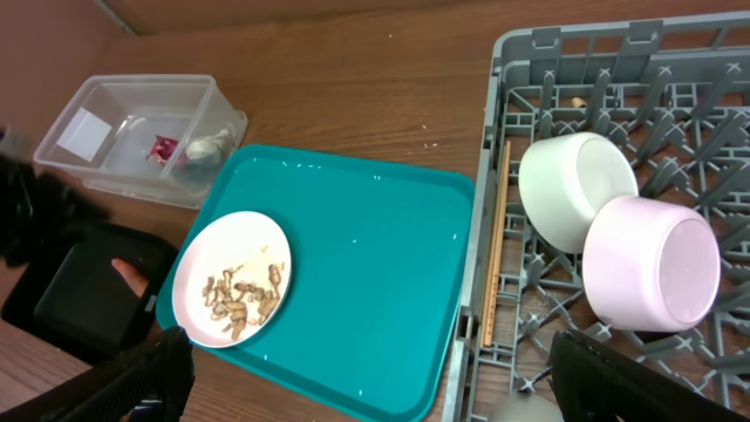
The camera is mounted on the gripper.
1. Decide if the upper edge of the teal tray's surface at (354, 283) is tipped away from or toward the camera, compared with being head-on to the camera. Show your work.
Normal (right, down, forward): [-0.30, -0.41, -0.86]
Result: away from the camera
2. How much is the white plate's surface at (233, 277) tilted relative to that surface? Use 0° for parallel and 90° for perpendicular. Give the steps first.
Normal (right, down, forward): [-0.32, -0.41, -0.85]
Other normal: [-0.30, -0.41, -0.86]
Result: 1 degree
